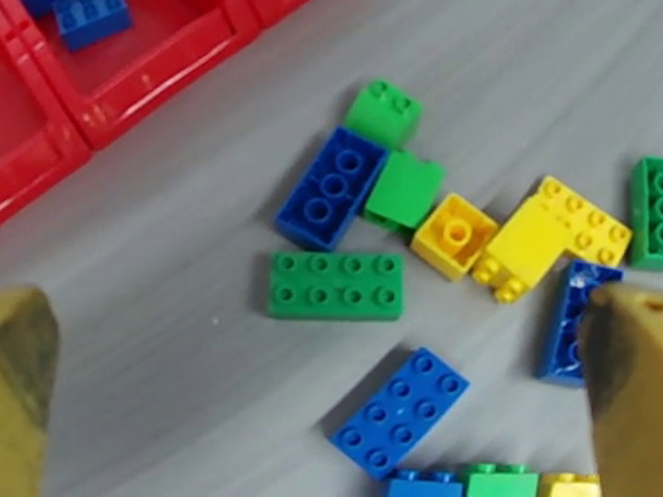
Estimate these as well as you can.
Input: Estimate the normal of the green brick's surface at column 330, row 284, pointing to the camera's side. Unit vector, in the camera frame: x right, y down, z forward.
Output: [0.03, -0.29, -0.96]
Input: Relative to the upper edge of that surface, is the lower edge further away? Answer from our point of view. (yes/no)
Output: no
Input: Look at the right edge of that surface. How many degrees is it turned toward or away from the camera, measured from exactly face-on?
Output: away from the camera by 2 degrees
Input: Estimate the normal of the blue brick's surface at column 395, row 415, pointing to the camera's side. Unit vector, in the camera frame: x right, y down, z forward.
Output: [0.04, -0.32, -0.95]
